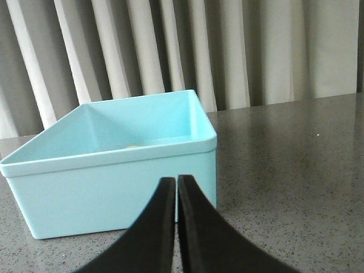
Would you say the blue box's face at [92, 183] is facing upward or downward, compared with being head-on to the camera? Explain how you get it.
Normal (right, down, forward): (0.04, 0.40, -0.92)
Result: Down.

